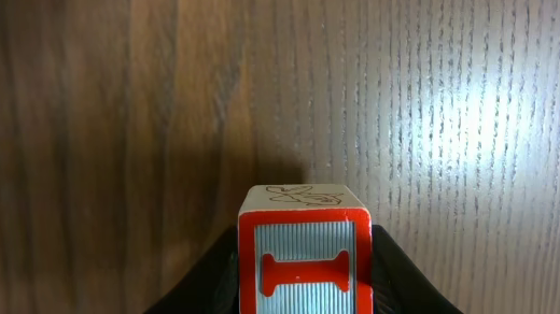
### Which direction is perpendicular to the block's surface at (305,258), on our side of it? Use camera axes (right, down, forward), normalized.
(0.04, 0.10, -0.99)

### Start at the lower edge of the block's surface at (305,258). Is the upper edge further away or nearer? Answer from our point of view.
Nearer

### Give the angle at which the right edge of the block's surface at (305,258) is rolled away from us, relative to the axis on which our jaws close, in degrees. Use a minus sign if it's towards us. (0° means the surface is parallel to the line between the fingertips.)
6

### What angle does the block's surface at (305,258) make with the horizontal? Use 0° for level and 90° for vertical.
9°

